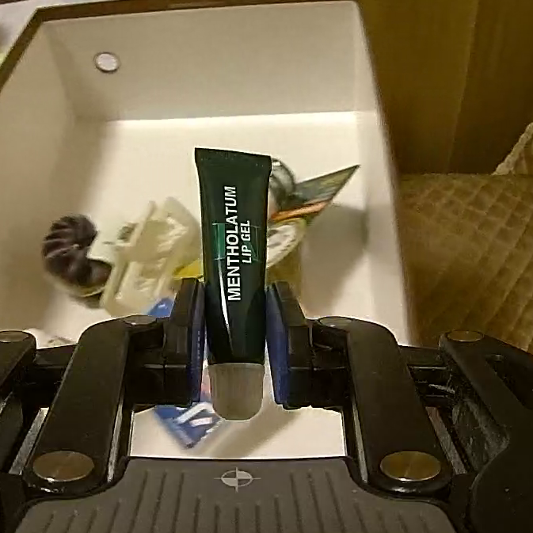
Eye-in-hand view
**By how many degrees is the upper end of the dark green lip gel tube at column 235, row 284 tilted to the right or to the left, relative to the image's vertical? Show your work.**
Ends: upper column 230, row 147; lower column 239, row 420
Result: 2° left

